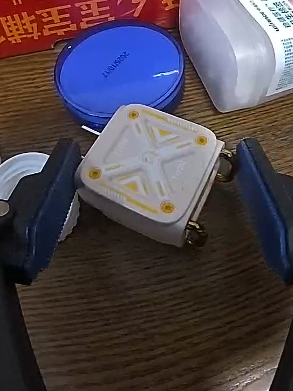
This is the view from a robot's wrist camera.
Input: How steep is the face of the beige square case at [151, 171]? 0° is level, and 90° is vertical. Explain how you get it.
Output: Normal (right, down, forward): x=-0.09, y=-0.34, z=-0.94
Up: x=-0.07, y=-0.34, z=-0.94
Result: 1°.
